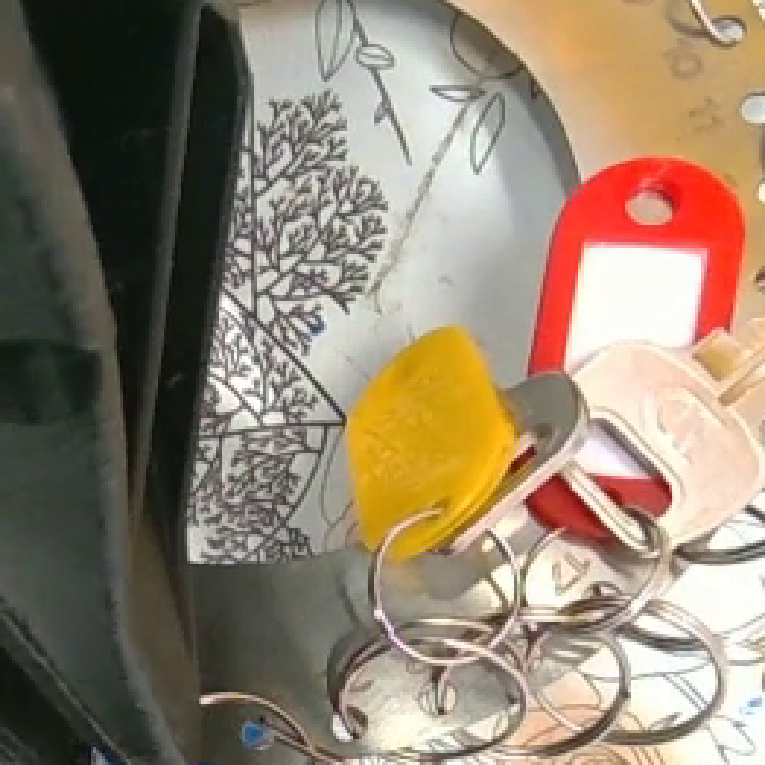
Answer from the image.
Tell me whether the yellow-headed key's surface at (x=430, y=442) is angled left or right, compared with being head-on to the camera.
left
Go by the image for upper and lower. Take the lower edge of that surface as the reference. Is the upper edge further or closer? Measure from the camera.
further
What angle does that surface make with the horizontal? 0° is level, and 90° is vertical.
46 degrees
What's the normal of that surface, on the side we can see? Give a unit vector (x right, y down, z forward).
(-0.68, -0.46, -0.57)
